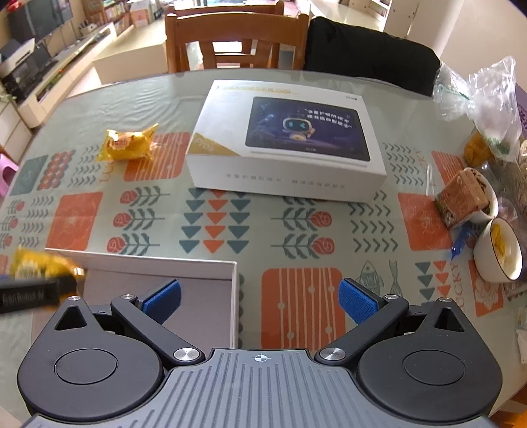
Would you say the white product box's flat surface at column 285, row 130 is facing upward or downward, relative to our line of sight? up
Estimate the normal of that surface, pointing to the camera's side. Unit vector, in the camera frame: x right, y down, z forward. (0.05, -0.48, -0.88)
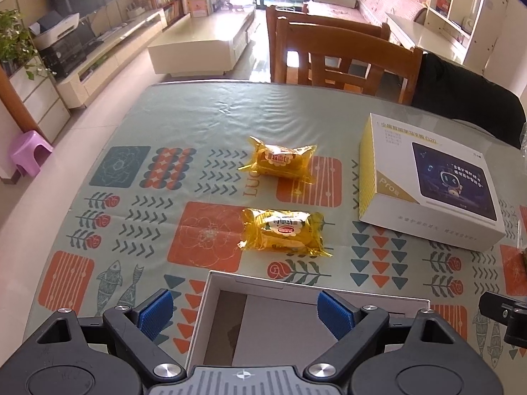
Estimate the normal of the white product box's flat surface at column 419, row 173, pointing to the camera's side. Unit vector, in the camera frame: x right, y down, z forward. (0.00, -0.57, -0.82)
